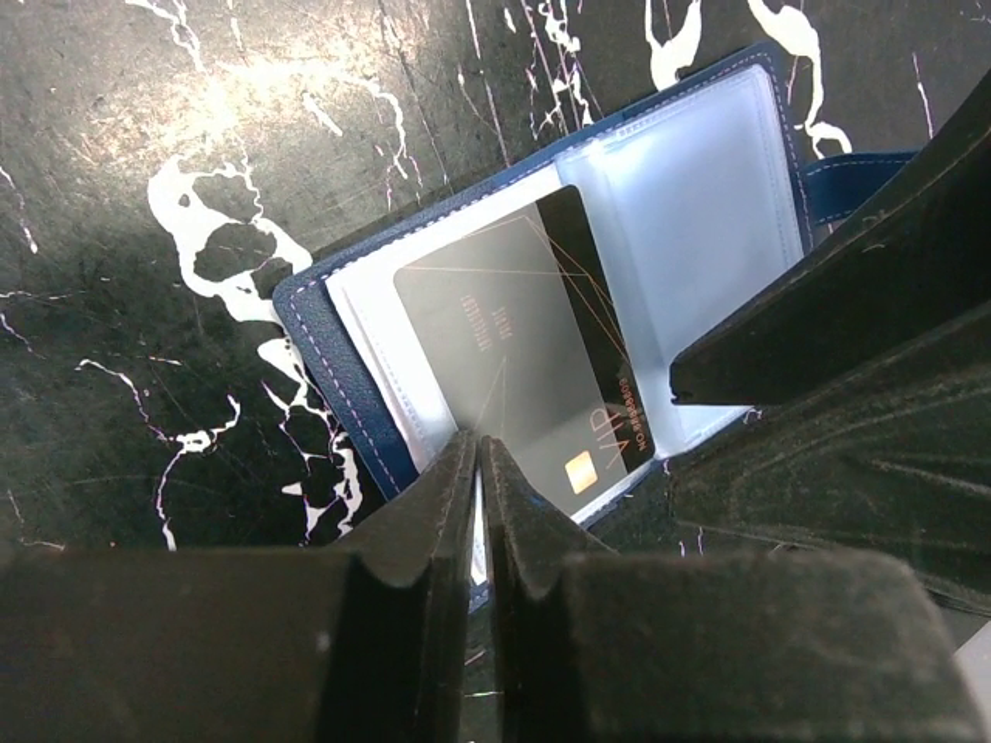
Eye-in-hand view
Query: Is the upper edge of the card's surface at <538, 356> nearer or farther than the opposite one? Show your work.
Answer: Normal (right, down, forward): [0.44, 0.22, -0.87]
Result: nearer
